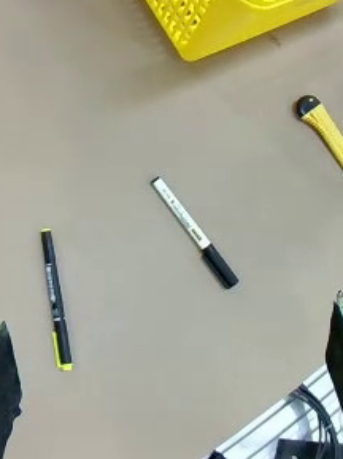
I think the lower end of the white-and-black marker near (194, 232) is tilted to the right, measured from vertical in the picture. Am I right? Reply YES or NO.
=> YES
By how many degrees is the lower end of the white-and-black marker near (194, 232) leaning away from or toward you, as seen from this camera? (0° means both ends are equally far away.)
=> away by 4°
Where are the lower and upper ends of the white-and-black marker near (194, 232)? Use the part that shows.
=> (233, 286) and (154, 178)
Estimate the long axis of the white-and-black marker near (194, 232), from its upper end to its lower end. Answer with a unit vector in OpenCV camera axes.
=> x=0.59, y=0.81, z=0.04
